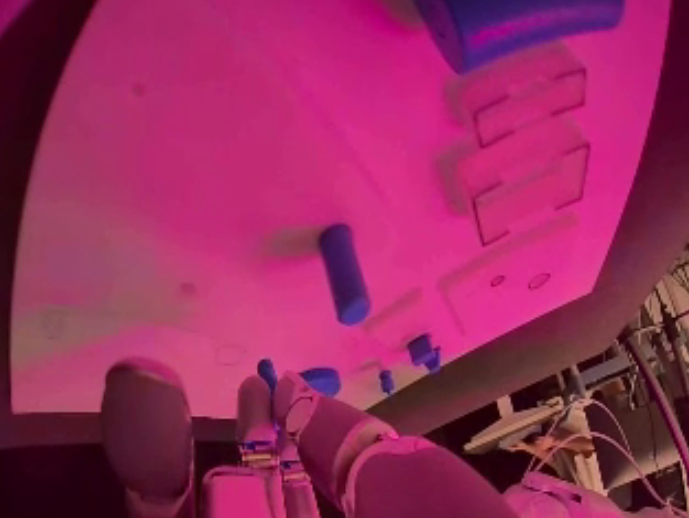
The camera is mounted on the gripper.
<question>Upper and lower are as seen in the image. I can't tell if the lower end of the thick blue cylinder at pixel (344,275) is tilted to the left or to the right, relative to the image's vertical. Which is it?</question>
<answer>To the right</answer>
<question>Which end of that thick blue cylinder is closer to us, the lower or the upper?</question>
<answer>The lower end</answer>
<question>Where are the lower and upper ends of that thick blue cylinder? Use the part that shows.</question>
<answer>(357,323) and (330,226)</answer>
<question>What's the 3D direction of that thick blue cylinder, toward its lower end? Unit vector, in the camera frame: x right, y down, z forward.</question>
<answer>(0.26, 0.72, -0.65)</answer>
